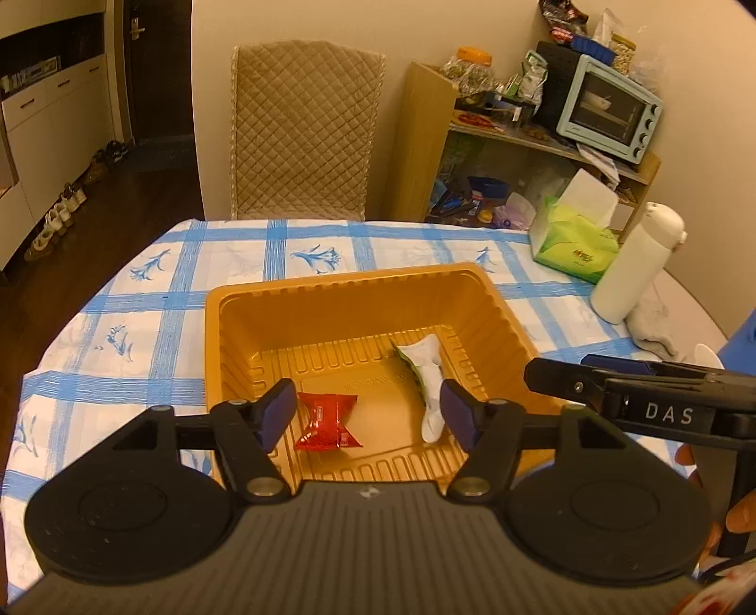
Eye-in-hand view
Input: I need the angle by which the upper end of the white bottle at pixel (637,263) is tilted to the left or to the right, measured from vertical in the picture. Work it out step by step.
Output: Ends: upper (666,205); lower (603,319)
Result: right by 29°
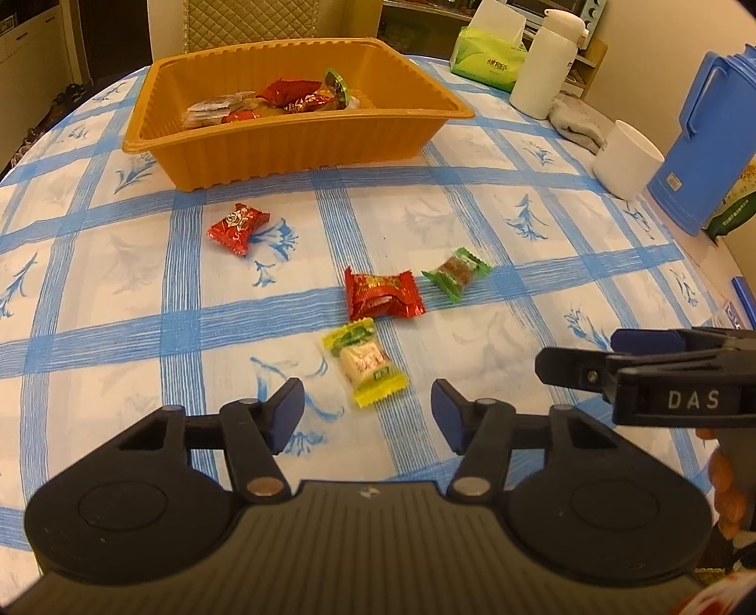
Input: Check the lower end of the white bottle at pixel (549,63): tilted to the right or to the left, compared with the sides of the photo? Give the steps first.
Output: Ends: lower (526,114); upper (569,12)
Result: left
